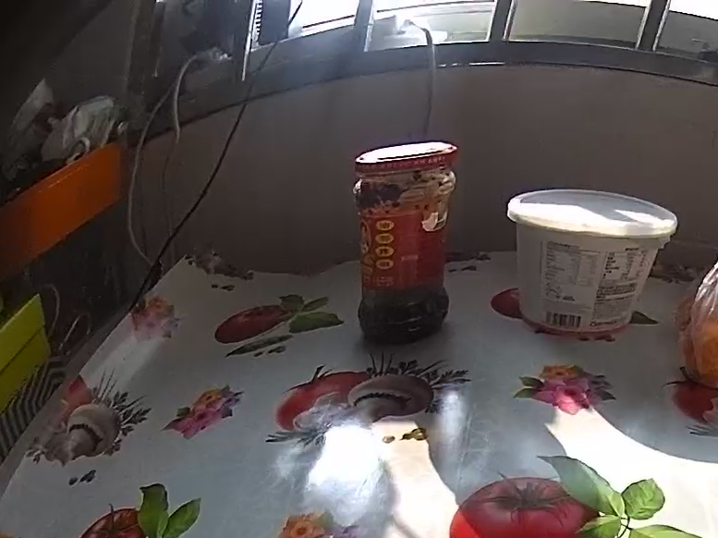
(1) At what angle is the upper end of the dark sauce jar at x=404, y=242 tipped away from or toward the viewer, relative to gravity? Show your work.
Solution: Ends: upper x=411, y=142; lower x=404, y=343
Axis, lower to upper (right, down, forward): [-0.10, -0.94, -0.32]
Up: [-0.12, -0.94, -0.32]
Result: 0 deg.
